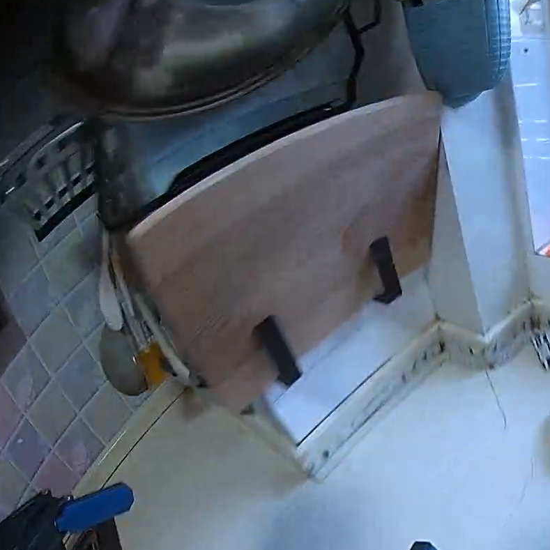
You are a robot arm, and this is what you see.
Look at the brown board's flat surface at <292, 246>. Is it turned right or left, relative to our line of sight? Right
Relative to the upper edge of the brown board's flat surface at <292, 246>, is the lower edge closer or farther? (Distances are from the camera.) Farther
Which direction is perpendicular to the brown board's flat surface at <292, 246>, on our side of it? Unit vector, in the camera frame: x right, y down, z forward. [0.53, 0.39, -0.76]
